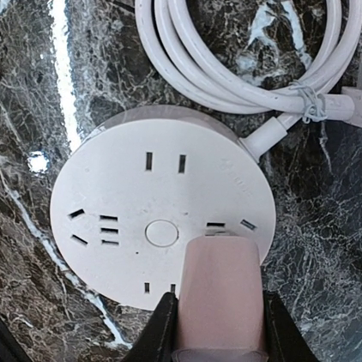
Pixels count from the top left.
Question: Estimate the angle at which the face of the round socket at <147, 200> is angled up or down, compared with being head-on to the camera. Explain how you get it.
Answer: Normal (right, down, forward): [0.00, 0.40, -0.91]
Result: 28° down

